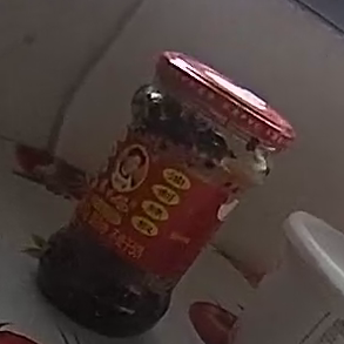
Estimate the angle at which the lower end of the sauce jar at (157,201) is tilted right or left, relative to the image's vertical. 32° left
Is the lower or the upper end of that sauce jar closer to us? Upper
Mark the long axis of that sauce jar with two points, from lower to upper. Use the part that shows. (80,324) and (233,81)
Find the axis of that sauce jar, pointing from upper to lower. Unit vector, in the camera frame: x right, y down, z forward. [-0.50, 0.83, 0.25]
